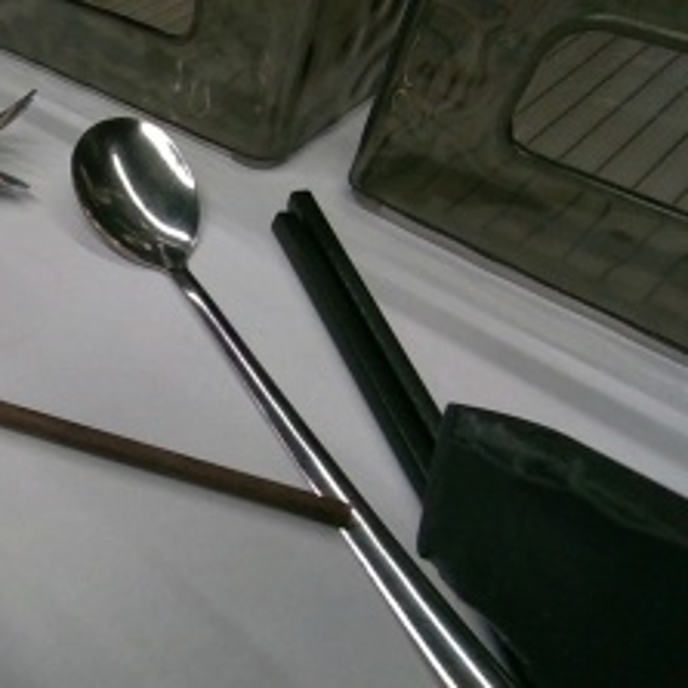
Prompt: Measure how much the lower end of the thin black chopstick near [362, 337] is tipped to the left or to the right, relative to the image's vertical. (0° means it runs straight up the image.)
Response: right by 29 degrees

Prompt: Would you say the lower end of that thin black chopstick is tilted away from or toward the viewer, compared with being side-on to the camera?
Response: toward

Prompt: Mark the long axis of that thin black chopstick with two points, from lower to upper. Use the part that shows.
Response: [445, 486] and [284, 198]

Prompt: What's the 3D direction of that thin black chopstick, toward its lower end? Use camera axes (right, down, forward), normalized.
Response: (0.37, 0.75, -0.55)

